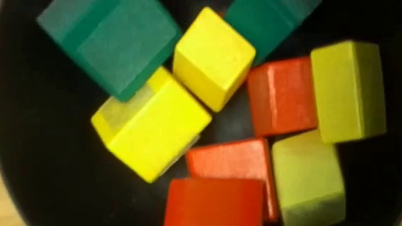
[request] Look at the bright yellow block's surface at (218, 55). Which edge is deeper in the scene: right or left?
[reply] the left edge
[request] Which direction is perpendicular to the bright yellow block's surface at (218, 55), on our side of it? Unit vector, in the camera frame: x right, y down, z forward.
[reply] [-0.18, -0.10, -0.98]
